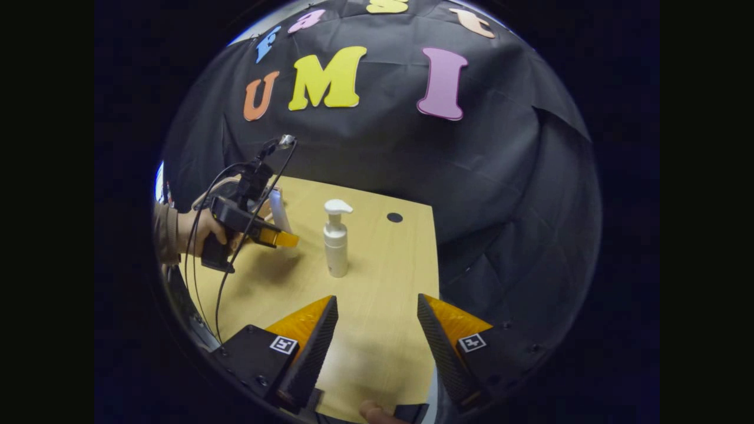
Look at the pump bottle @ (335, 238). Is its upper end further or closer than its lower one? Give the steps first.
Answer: Ends: upper (335, 199); lower (337, 277)
Axis, lower to upper (right, down, forward): (0.11, -0.86, -0.49)
Result: closer
